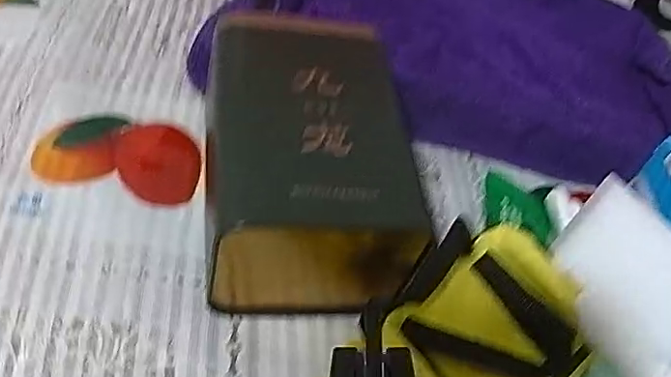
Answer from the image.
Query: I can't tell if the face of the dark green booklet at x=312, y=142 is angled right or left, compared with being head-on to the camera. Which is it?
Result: Right
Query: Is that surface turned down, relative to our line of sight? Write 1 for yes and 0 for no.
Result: 0
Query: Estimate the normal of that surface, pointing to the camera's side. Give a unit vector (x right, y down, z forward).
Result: x=0.23, y=-0.62, z=-0.75
